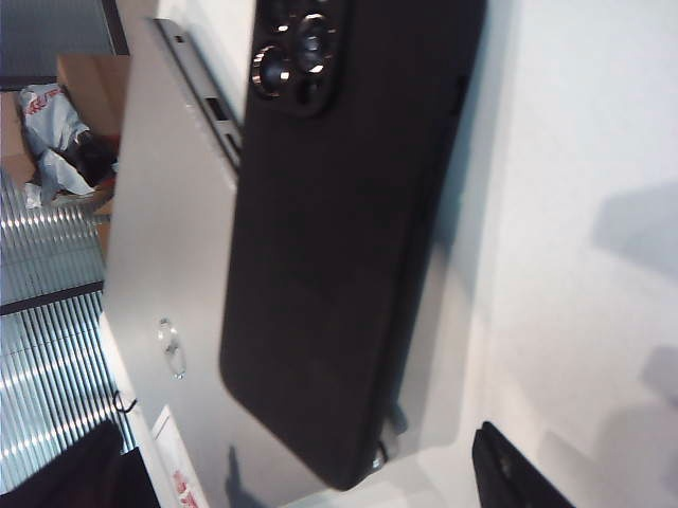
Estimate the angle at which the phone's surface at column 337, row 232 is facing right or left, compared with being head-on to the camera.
Left by 43°
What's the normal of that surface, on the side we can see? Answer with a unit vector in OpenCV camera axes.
x=-0.68, y=0.13, z=-0.72
